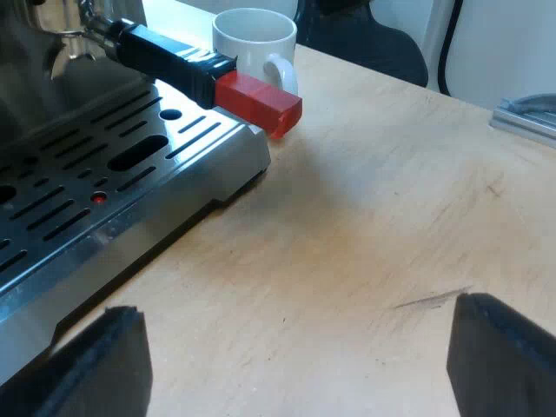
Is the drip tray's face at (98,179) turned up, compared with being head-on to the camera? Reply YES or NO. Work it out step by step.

Normal (right, down, forward): [0.07, -0.75, -0.66]
Result: YES

